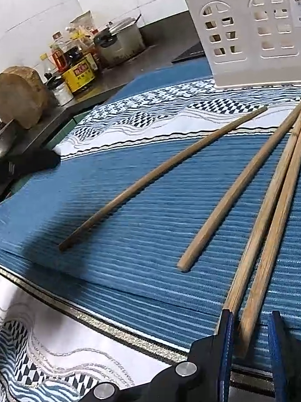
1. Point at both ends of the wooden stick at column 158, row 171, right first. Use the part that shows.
column 267, row 107 and column 60, row 250
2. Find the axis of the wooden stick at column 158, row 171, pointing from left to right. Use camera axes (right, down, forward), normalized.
x=0.82, y=-0.58, z=-0.02
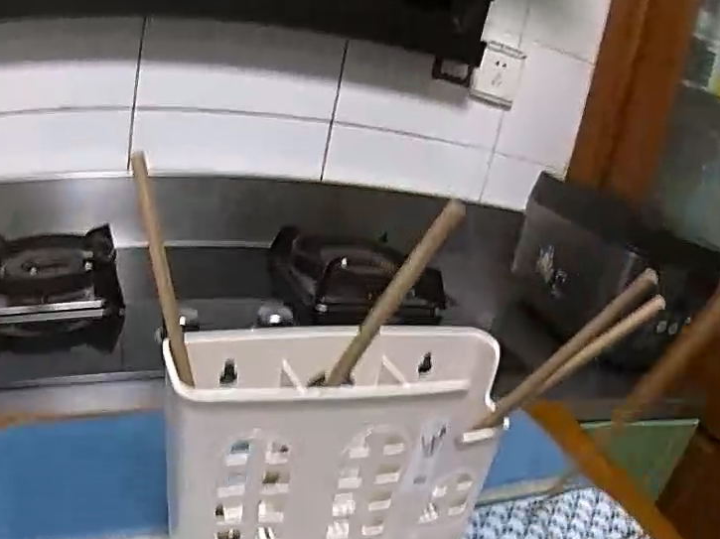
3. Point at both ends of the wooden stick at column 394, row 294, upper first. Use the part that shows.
column 459, row 202 and column 329, row 388
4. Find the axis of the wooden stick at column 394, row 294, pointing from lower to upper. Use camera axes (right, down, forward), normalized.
x=0.53, y=-0.81, z=-0.26
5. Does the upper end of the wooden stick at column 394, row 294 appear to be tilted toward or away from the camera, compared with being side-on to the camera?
Toward the camera.
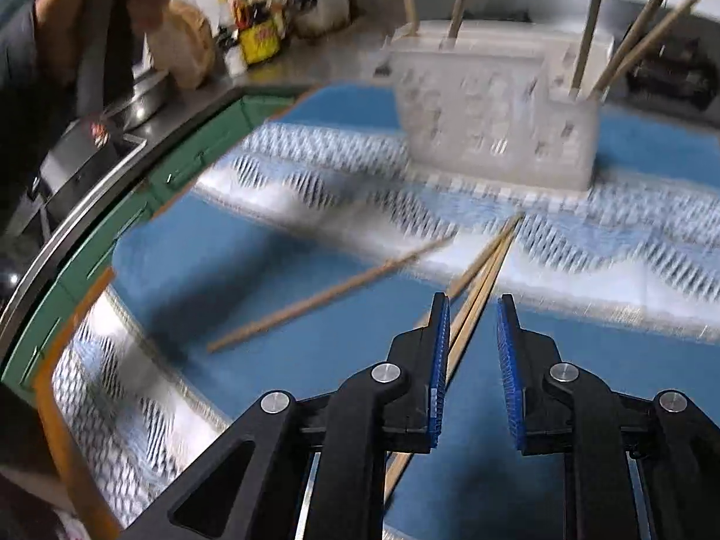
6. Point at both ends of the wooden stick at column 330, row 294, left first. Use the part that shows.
column 207, row 350 and column 455, row 236
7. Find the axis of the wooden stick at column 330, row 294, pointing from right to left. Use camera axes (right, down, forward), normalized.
x=-0.91, y=0.42, z=0.00
